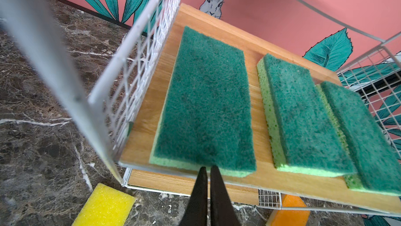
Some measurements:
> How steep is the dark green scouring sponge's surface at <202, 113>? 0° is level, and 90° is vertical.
5°
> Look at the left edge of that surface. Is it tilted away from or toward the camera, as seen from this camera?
toward
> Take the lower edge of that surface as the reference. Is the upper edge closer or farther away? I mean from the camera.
farther away
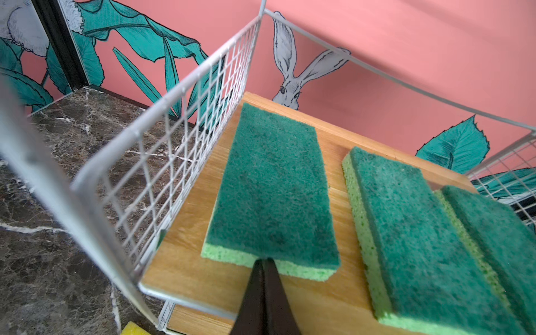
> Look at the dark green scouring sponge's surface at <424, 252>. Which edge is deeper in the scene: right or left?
right
